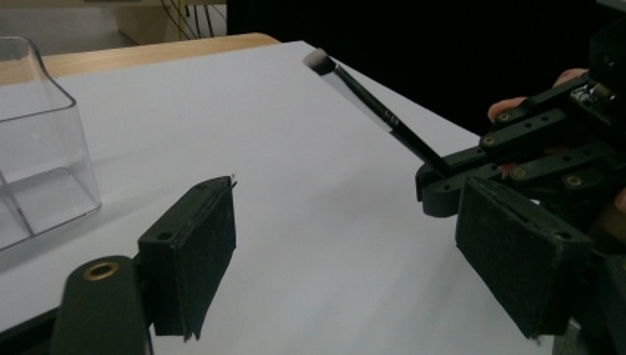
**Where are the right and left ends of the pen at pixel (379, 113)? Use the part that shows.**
(451, 174) and (308, 53)

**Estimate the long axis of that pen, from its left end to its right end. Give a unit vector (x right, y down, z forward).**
(0.72, 0.40, 0.57)

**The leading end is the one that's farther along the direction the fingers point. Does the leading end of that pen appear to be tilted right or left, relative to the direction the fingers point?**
right

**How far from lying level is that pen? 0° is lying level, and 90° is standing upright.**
29 deg

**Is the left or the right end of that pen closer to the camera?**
left

